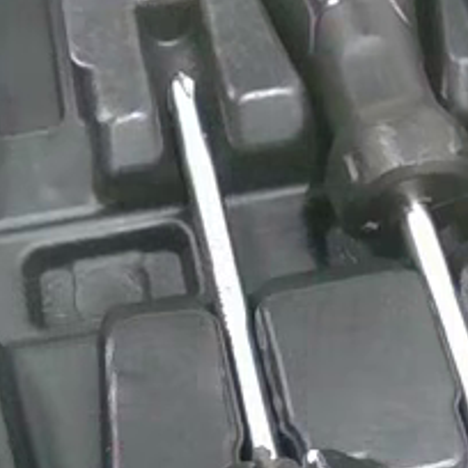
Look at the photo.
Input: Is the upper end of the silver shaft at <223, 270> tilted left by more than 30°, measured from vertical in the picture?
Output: no
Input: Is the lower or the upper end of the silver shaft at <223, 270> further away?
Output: upper
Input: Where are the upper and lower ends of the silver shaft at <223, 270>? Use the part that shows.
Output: <177, 75> and <266, 457>
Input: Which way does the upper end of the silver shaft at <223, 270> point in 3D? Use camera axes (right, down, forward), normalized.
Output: [-0.19, -0.74, 0.65]
